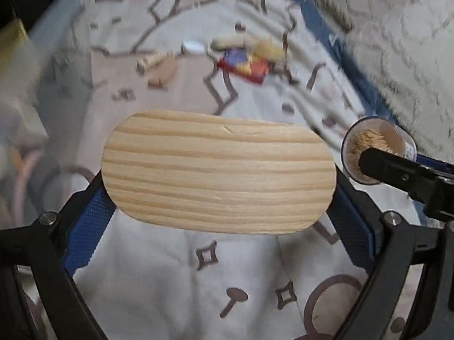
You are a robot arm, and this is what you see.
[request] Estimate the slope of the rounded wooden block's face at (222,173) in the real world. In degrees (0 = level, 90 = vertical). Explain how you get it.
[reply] Normal (right, down, forward): x=0.04, y=0.12, z=-0.99
Up: x=0.17, y=-0.47, z=-0.87
Result: 36°
